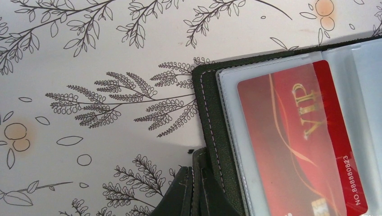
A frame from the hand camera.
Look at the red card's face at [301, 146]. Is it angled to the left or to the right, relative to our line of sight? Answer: right
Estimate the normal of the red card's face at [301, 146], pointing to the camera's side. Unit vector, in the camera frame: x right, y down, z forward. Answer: (0.12, -0.03, -0.99)
